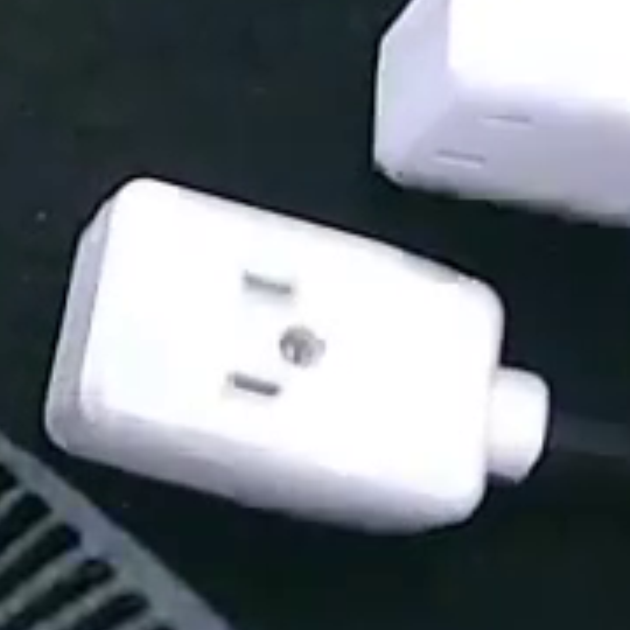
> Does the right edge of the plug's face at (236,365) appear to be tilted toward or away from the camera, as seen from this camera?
Away from the camera
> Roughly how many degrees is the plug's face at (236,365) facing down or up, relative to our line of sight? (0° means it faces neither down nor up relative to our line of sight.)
Up by 10 deg
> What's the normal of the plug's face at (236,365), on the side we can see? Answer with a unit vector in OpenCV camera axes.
x=0.35, y=-0.20, z=-0.92
